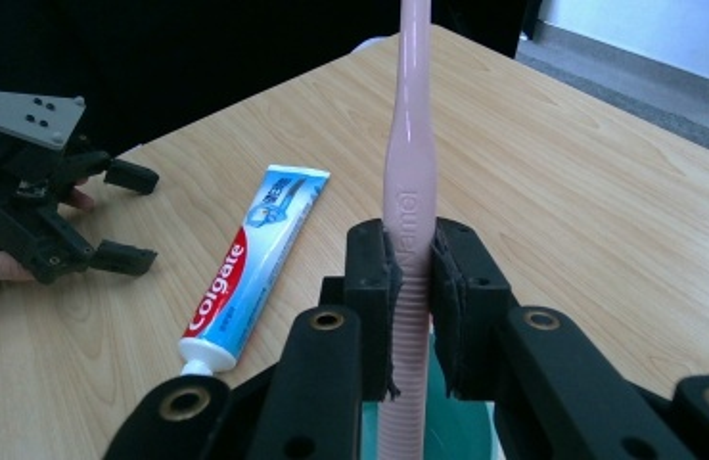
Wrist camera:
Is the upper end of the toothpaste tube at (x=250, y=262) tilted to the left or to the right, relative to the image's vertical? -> right
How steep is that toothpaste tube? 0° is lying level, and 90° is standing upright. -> 6°
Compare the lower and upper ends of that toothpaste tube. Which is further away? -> the upper end
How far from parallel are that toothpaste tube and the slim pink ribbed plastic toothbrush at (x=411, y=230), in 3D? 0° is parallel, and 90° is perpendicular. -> 51°
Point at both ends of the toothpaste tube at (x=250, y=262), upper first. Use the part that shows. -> (x=300, y=158) and (x=196, y=378)
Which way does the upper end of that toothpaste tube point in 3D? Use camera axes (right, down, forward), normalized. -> [0.19, -0.70, 0.69]
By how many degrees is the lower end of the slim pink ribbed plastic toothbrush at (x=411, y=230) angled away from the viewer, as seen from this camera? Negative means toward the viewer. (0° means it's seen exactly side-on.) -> 7
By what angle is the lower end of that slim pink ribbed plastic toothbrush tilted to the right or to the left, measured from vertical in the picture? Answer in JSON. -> {"direction": "none", "degrees": 0}
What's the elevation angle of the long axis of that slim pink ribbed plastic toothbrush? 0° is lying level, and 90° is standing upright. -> 45°
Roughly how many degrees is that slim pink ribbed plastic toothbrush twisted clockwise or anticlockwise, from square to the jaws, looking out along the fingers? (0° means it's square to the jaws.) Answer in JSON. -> {"direction": "anticlockwise", "degrees": 1}
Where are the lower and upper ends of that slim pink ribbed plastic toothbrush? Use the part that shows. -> (x=410, y=459) and (x=412, y=0)
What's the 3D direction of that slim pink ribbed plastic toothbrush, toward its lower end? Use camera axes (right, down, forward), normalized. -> [0.01, 1.00, 0.09]
